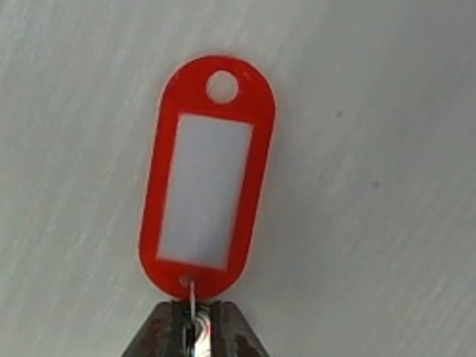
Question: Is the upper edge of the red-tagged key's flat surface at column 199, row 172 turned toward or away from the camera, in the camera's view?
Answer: toward

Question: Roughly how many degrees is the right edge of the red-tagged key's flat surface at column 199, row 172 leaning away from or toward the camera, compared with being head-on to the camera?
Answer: 2° away

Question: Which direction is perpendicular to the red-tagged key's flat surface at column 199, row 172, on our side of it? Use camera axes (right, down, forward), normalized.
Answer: x=0.08, y=0.25, z=-0.96

